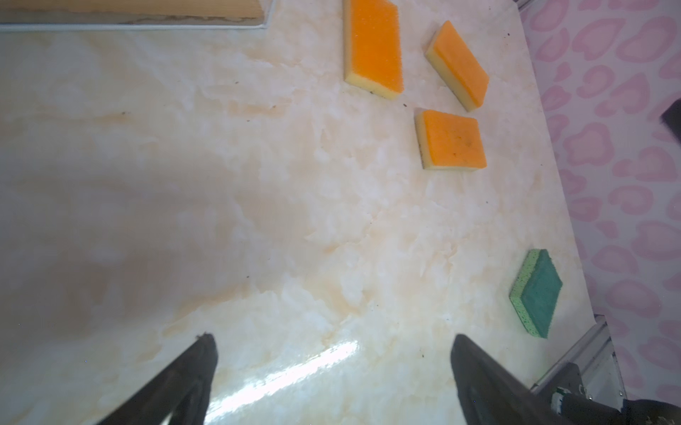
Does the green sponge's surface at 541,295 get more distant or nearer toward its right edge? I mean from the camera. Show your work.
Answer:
Normal (right, down, forward): (0.47, -0.21, -0.86)
Result: more distant
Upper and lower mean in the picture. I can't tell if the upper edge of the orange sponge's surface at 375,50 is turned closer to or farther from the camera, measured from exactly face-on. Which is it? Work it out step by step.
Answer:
Normal (right, down, forward): (0.48, -0.15, -0.87)
Result: farther
